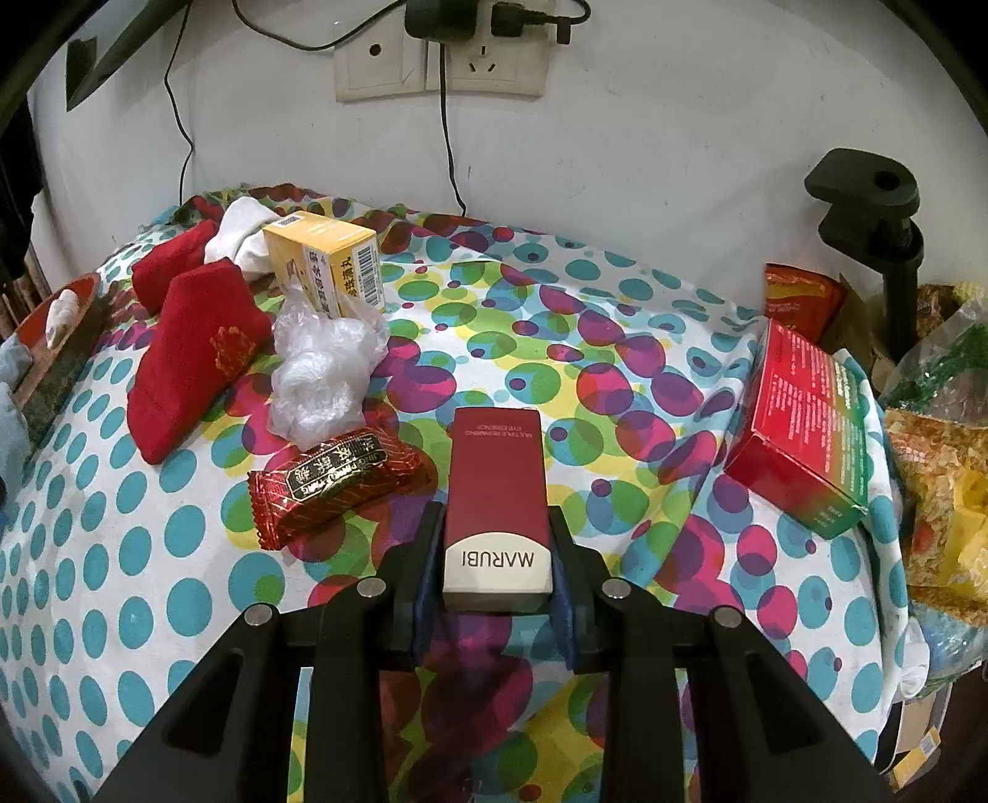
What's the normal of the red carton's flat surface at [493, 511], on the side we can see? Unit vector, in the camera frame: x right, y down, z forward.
[0.01, -0.66, -0.75]
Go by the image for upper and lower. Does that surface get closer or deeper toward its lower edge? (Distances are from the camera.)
closer
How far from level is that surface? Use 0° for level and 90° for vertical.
2°
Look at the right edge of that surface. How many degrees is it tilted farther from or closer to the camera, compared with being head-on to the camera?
farther by 1°
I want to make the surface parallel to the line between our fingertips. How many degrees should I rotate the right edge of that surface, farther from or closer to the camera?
0°
